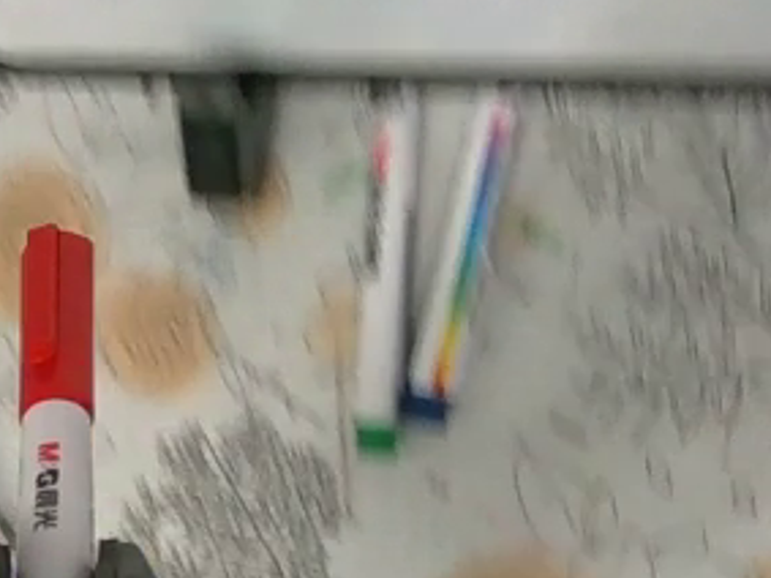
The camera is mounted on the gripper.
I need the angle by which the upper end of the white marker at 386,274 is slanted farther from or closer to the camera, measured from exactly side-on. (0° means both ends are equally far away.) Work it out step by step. Ends: upper 401,88; lower 372,454
Axis, lower to upper (right, down, forward): (0.06, -0.99, 0.10)
Result: Farther by 7°.
